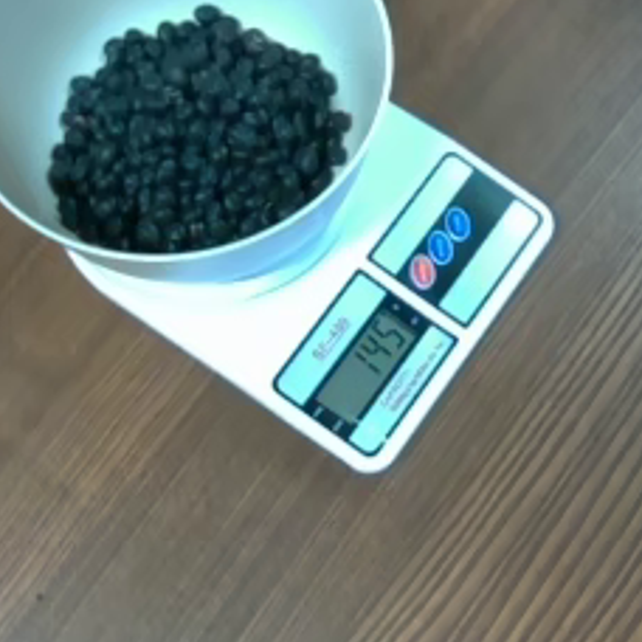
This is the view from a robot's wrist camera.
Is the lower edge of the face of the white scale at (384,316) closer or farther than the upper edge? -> Closer
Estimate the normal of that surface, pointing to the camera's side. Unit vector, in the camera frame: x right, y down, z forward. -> x=0.01, y=-0.29, z=-0.96
